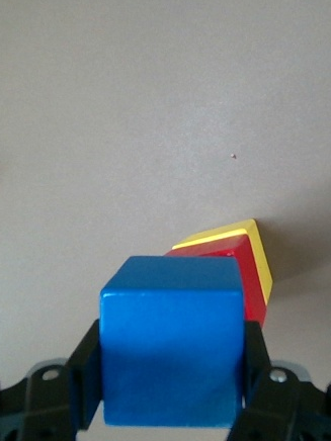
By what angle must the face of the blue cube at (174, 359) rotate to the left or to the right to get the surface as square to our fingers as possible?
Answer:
Turn it right by 1°.
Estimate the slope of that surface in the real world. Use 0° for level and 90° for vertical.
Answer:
13°.
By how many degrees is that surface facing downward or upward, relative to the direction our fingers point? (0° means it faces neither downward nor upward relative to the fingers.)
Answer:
Up by 4°.
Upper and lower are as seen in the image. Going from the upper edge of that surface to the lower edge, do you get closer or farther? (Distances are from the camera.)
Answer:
Farther.
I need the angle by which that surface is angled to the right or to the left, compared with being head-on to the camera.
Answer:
Left by 5°.
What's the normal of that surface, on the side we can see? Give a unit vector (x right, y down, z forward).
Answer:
[-0.11, 0.10, -0.99]
